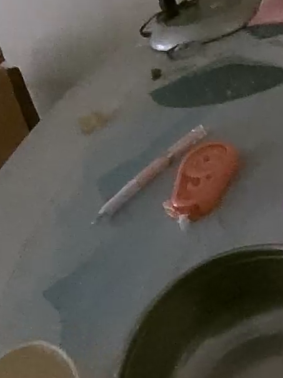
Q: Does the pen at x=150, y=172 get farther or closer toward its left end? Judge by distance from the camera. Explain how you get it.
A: Ends: left x=98, y=220; right x=205, y=128
Axis, right to left (right, down, forward): [-0.75, 0.61, -0.25]
Result: closer
